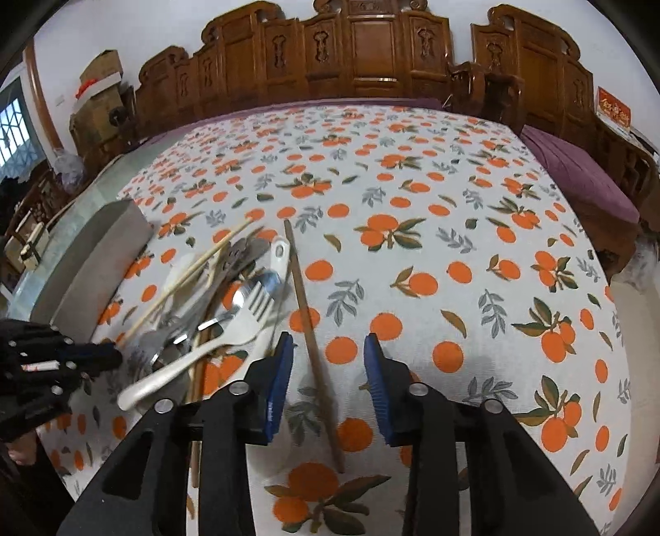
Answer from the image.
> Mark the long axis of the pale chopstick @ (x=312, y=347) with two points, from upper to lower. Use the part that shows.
(x=286, y=219) and (x=342, y=473)
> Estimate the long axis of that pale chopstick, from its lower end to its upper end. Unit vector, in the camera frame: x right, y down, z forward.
x=-0.23, y=-0.73, z=0.64
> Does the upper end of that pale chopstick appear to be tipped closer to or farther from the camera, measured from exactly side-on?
Farther
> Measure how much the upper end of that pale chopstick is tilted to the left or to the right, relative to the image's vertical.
Left by 12°
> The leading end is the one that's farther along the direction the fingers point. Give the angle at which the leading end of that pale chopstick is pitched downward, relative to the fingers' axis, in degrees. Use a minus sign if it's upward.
-36
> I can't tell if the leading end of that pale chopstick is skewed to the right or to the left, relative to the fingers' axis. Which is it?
Left
